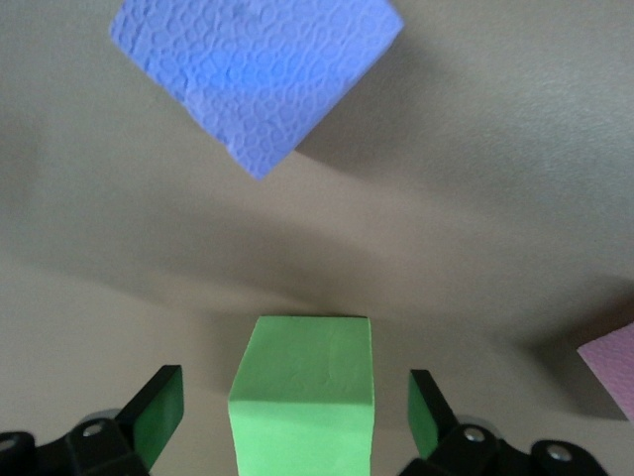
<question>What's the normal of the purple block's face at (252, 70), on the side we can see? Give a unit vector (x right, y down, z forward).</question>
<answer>[-0.10, 0.37, -0.92]</answer>
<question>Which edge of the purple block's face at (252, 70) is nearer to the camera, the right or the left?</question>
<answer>right</answer>
